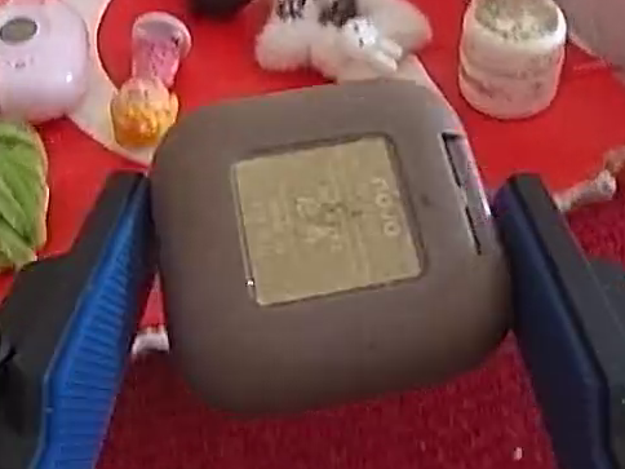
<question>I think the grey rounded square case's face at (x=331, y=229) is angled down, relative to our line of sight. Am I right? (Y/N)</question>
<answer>N</answer>
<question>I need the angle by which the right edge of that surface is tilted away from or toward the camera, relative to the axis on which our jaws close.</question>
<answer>away by 3°</answer>
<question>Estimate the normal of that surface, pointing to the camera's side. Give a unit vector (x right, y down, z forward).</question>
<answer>(0.05, -0.38, -0.92)</answer>
